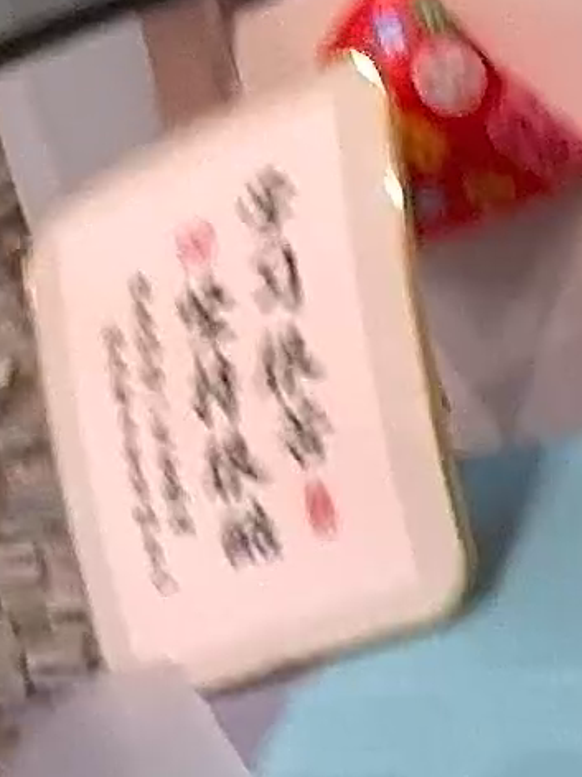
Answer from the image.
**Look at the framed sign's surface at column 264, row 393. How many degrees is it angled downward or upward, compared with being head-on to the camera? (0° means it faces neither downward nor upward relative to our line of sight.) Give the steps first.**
Normal (right, down, forward): x=-0.46, y=-0.04, z=-0.88
Result: up by 2°

